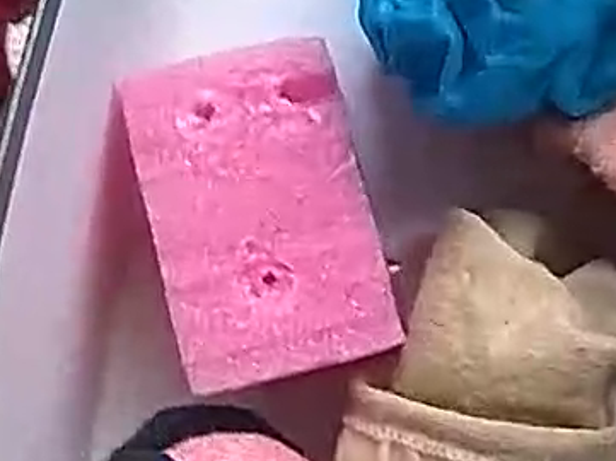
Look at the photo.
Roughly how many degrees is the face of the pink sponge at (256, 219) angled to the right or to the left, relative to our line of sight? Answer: Right by 2 degrees.
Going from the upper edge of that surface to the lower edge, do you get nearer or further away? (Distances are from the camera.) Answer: Nearer.
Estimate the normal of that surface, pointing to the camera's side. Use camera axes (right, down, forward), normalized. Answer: x=0.08, y=-0.30, z=-0.95
